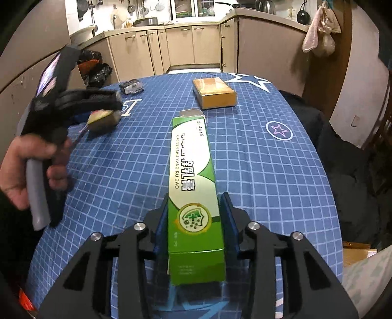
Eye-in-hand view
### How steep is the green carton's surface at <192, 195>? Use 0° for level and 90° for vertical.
2°.

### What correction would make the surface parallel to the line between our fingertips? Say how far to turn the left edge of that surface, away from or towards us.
Turn it towards us by 5°.

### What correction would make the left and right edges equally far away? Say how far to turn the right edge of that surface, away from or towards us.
Turn it away from us by 7°.

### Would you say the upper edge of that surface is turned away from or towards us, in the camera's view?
Away.

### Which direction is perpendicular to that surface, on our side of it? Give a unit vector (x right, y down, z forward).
[-0.09, -0.62, -0.78]

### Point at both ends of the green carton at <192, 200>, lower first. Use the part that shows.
<199, 284> and <187, 115>

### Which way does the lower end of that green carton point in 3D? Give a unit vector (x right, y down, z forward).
[0.08, 0.78, -0.62]

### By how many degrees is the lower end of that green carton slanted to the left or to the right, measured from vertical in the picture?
Right by 4°.

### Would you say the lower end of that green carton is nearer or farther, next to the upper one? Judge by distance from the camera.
Nearer.

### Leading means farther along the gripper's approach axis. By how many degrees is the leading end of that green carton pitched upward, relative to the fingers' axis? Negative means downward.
37

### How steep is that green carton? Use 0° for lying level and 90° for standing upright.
2°.

